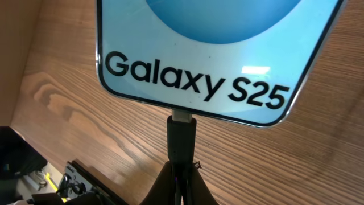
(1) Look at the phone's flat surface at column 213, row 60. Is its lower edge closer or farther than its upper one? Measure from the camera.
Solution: Farther.
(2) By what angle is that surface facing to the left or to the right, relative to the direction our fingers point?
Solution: 6 degrees left.
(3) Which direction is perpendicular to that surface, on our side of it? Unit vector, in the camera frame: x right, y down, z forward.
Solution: x=-0.10, y=0.37, z=-0.92
